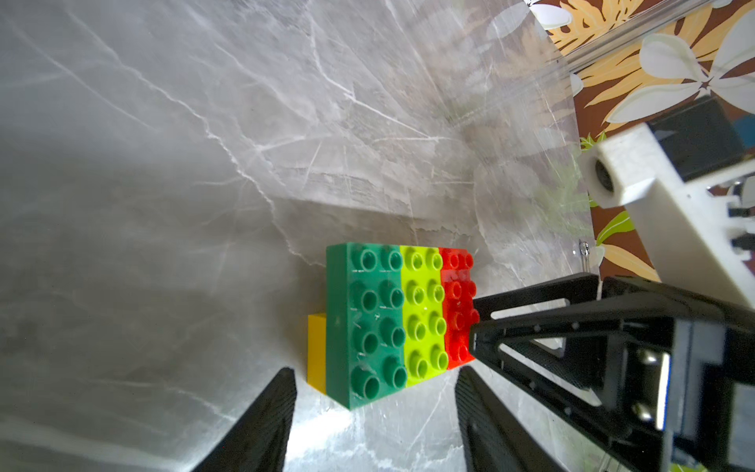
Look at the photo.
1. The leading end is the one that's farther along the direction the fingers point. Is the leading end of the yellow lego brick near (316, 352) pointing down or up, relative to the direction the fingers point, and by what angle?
54 degrees up.
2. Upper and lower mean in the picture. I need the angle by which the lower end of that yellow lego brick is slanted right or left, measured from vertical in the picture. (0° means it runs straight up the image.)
1 degree left.
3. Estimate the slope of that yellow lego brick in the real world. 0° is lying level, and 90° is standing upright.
0 degrees.
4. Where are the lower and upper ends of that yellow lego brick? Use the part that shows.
(315, 395) and (316, 313)
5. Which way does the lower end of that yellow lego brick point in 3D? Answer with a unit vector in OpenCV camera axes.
x=0.02, y=0.99, z=-0.15
